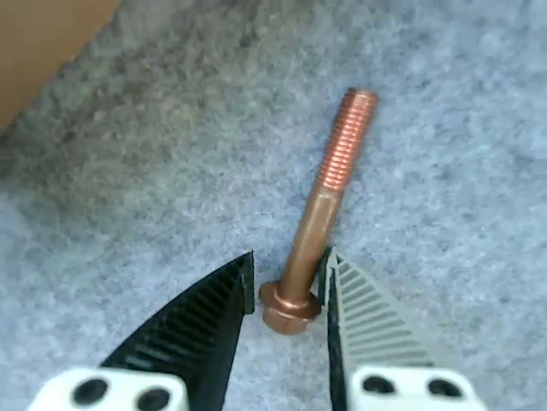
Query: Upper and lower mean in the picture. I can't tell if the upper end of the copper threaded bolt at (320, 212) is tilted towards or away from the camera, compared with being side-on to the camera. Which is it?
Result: Towards
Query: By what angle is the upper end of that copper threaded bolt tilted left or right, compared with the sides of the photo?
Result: Right by 20 degrees
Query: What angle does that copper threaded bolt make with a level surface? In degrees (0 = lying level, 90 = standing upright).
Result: 3 degrees
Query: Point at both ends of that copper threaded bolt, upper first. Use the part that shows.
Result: (364, 89) and (277, 332)
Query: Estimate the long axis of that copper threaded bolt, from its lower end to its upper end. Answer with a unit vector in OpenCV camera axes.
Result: x=0.29, y=-0.91, z=-0.31
